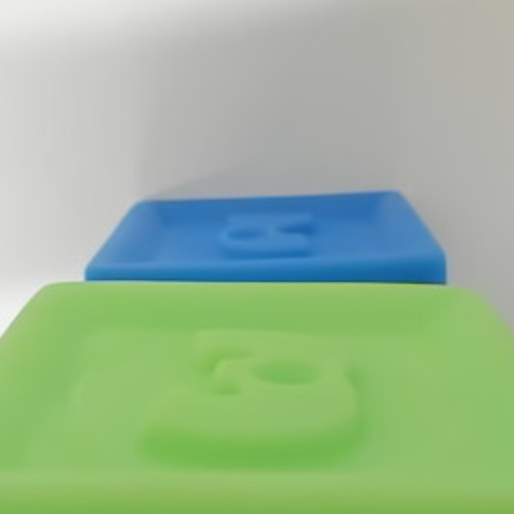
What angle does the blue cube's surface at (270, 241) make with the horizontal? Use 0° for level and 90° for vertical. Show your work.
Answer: Normal (right, down, forward): [-0.05, -0.97, -0.26]
Up: [-0.03, 0.23, -0.97]
Result: 88 degrees
